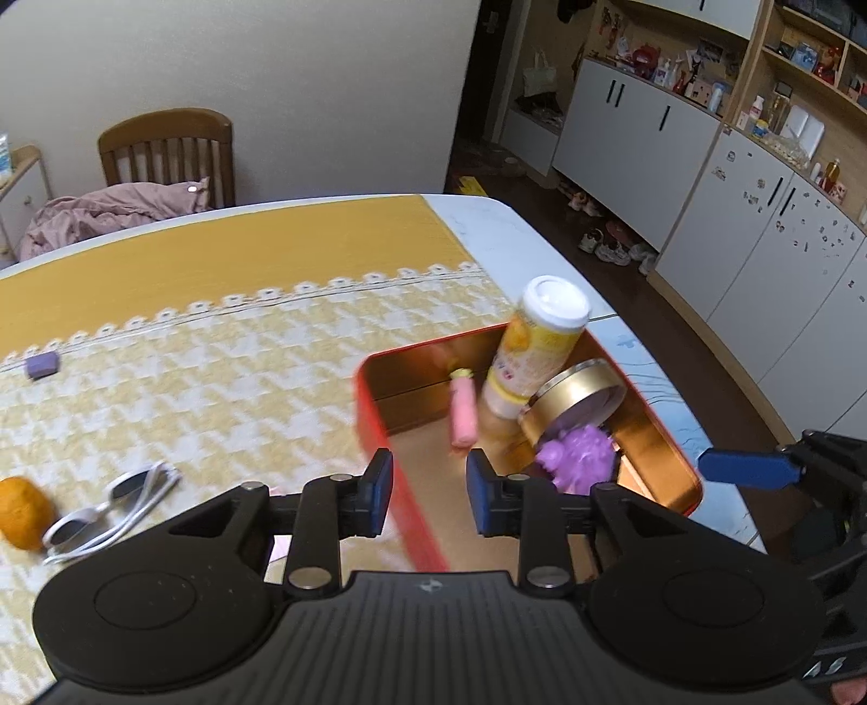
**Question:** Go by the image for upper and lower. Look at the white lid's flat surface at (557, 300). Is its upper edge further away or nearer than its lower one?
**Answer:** Further away.

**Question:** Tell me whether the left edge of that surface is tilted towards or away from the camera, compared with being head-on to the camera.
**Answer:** Towards.

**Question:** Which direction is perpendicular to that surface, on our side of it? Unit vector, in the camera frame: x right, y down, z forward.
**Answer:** x=0.11, y=-0.61, z=-0.79

